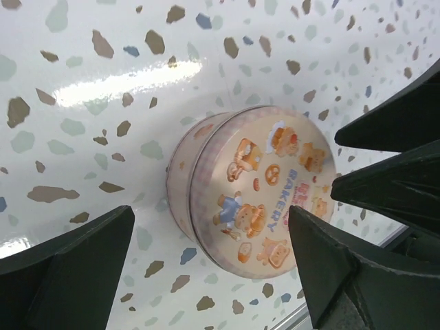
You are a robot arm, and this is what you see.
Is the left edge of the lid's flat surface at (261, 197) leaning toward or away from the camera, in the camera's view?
toward
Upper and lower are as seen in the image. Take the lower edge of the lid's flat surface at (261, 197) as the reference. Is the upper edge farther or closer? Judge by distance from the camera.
closer
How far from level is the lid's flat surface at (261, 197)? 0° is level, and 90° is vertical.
0°
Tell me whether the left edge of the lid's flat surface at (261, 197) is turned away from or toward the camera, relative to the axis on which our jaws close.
toward
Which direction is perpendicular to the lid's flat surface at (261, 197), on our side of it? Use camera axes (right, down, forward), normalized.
(0.46, 0.09, -0.88)
